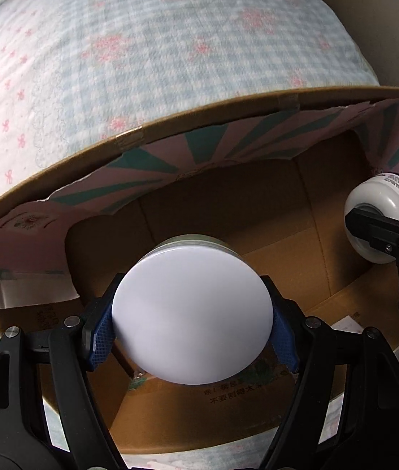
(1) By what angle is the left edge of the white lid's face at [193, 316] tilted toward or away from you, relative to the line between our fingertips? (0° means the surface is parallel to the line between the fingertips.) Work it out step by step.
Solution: Normal (right, down, forward): [0.02, 0.07, -1.00]
Line between the fingertips: [1.00, 0.00, 0.04]
Result: 1° away from me
